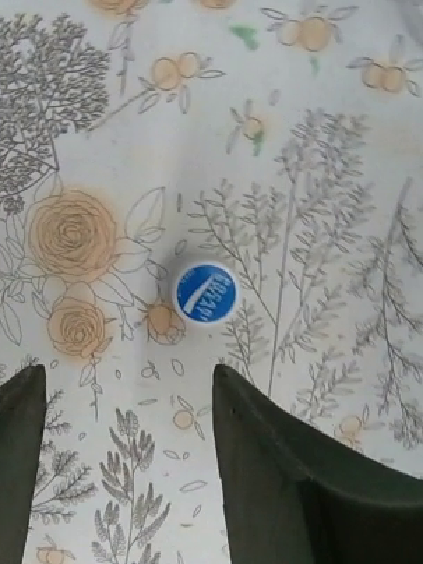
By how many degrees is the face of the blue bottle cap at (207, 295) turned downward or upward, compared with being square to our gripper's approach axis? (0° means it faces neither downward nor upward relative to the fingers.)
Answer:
38° up
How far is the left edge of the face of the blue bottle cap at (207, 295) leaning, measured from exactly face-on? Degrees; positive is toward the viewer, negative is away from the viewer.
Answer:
4
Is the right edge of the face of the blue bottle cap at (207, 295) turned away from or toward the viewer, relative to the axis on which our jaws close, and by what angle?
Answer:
3° toward
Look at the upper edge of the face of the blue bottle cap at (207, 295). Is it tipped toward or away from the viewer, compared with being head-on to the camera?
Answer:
Toward
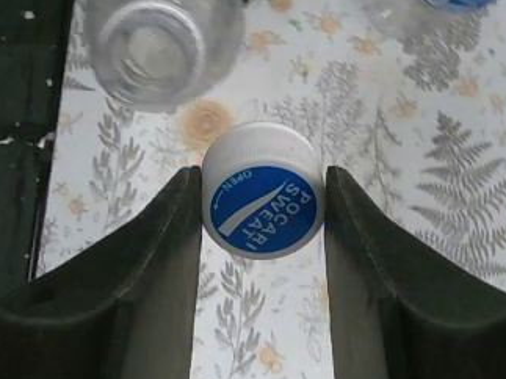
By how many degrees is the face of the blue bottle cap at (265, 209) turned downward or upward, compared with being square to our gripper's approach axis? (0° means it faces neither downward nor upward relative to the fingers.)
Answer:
26° up
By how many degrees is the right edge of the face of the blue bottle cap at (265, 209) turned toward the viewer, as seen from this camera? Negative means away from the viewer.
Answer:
0
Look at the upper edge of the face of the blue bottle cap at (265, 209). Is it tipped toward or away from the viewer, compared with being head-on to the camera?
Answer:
Toward
